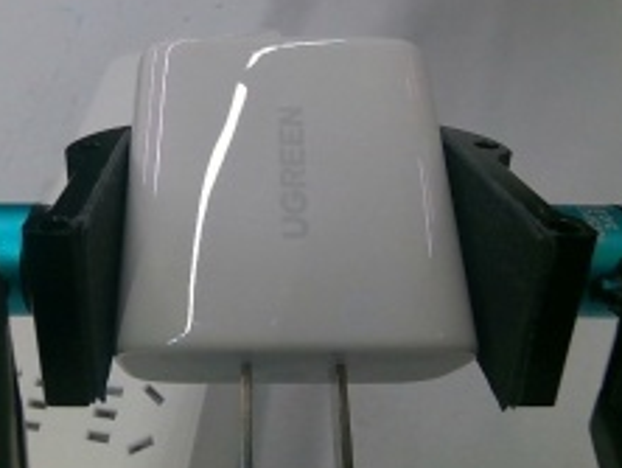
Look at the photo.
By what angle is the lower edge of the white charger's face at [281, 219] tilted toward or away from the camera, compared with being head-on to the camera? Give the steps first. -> Normal (right, down, forward): (0.11, -0.35, -0.93)
Result: toward the camera by 22°
